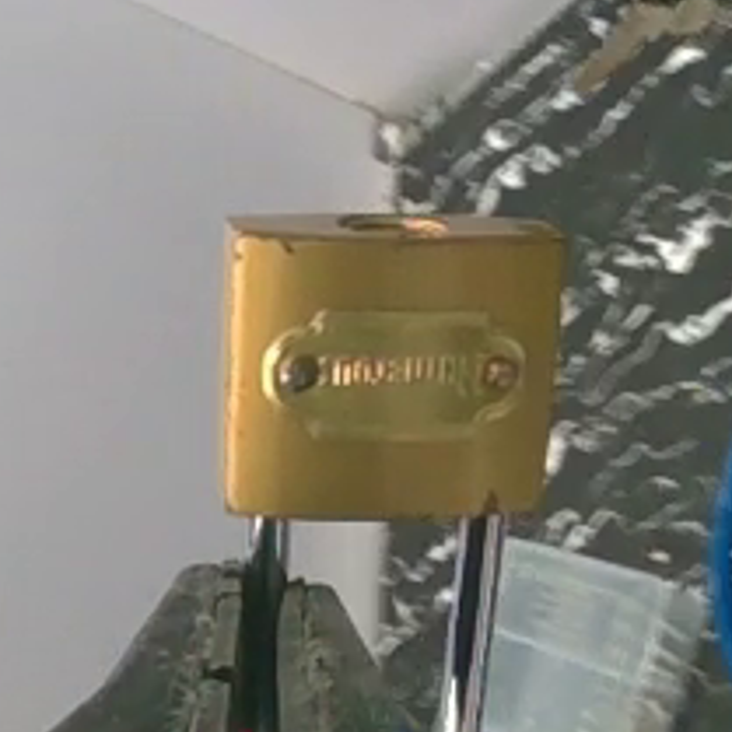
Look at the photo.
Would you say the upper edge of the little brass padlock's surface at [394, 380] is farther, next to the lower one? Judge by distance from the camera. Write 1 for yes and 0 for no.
0
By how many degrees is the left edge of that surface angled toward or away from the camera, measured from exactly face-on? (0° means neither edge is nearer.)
toward the camera by 10 degrees
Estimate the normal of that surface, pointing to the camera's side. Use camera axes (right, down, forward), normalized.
[0.15, 0.23, -0.96]
